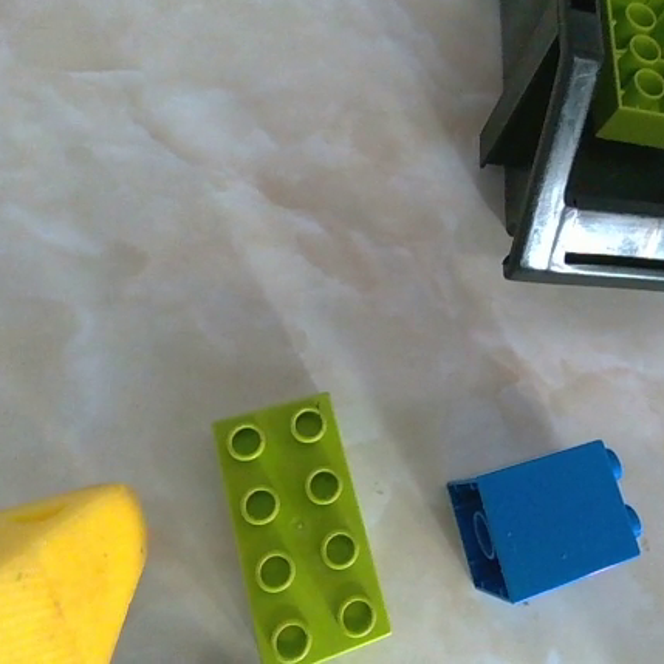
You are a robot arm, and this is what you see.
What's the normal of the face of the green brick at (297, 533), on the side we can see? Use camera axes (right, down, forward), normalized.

[0.06, -0.29, -0.95]

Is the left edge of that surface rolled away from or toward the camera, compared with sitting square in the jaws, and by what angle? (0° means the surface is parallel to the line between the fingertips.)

Toward by 13 degrees.

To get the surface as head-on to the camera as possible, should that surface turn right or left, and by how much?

Turn it left by 1 degree.

